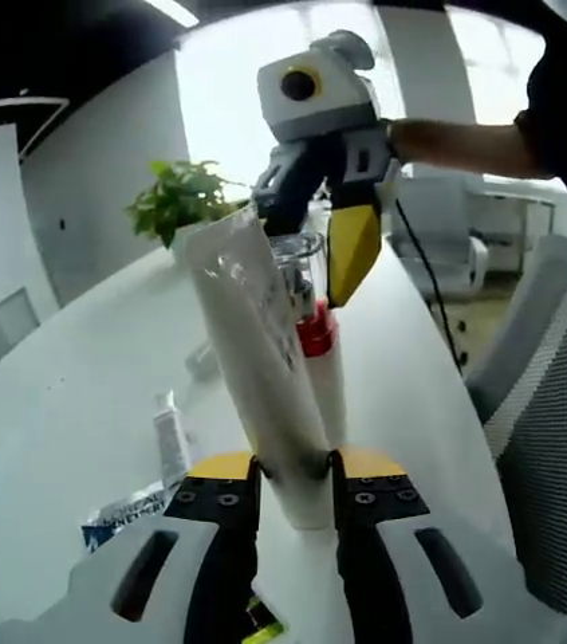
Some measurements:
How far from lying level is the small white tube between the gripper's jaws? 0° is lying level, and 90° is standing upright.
89°
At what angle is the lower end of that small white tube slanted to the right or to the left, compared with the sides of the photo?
To the right by 17°
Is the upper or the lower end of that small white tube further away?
The lower end
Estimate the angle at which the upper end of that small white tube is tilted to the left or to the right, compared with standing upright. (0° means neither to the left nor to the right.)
To the left by 1°
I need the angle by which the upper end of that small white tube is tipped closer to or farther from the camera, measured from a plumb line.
Farther from the camera by 1°
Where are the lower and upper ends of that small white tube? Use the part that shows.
[318, 529] and [221, 214]
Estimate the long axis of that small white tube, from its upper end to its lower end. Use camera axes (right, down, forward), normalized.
[0.20, 0.87, 0.45]
